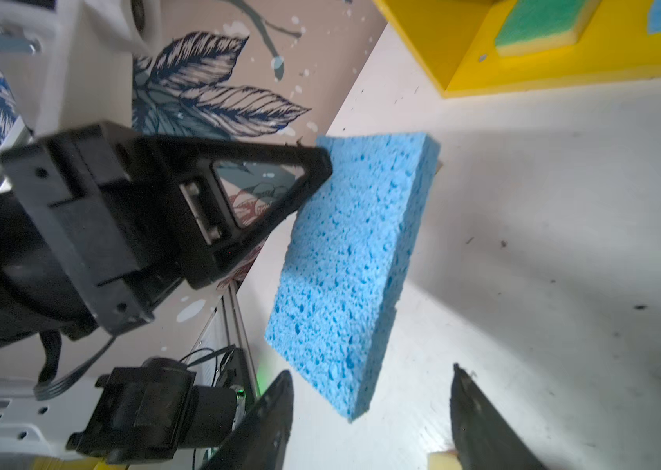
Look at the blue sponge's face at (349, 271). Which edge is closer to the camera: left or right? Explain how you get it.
Normal (right, down, forward): [-0.75, -0.18, -0.64]
Result: Right.

